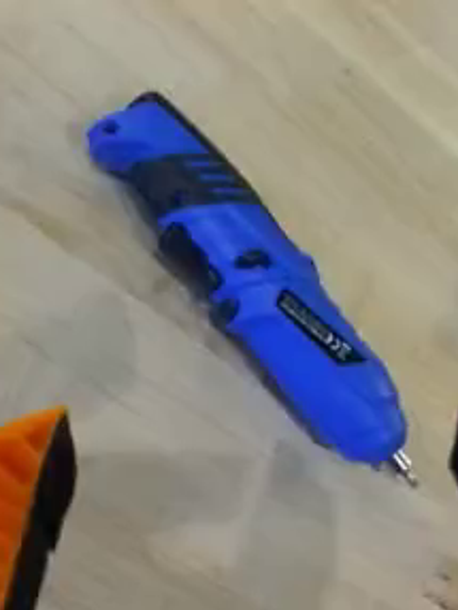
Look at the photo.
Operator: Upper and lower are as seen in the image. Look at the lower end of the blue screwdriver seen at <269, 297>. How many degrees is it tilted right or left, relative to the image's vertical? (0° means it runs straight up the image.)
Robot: Right by 37 deg.
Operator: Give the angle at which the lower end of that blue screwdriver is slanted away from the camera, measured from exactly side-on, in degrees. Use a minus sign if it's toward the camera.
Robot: 2
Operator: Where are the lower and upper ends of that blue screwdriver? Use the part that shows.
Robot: <412, 486> and <121, 101>
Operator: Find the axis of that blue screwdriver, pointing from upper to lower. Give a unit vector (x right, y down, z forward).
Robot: [0.61, 0.79, 0.01]
